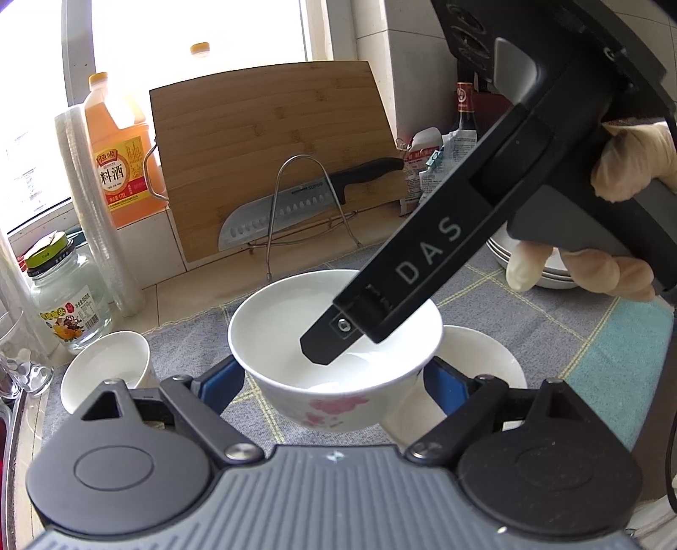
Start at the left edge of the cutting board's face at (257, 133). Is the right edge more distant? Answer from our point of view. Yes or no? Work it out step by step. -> Normal (right, down, forward): (0.42, 0.07, -0.91)
Result: Yes.
